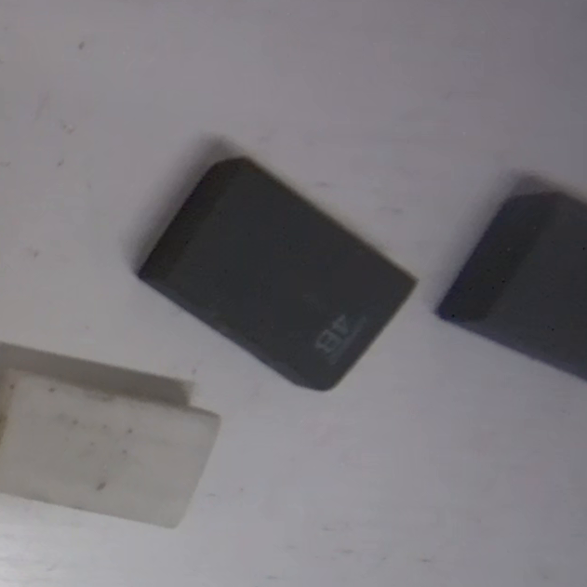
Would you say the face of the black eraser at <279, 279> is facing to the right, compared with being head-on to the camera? yep
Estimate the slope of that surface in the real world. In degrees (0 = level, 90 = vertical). 1°
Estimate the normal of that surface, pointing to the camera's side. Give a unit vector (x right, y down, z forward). [0.65, 0.11, -0.76]
